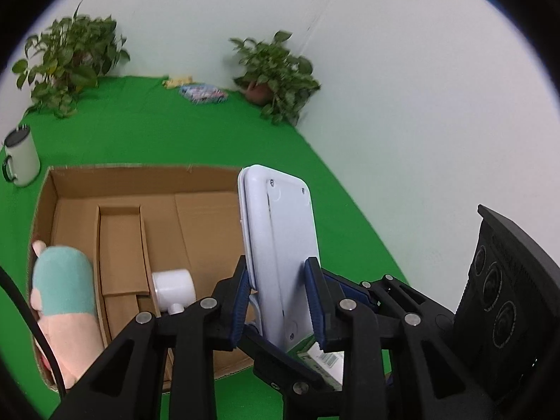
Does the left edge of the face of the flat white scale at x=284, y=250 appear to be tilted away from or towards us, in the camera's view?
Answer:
towards us
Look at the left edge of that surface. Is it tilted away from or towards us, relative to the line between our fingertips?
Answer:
towards us
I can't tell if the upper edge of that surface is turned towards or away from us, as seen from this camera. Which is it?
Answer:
away from us
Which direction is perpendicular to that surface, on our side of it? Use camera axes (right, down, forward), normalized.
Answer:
(0.76, -0.21, -0.62)
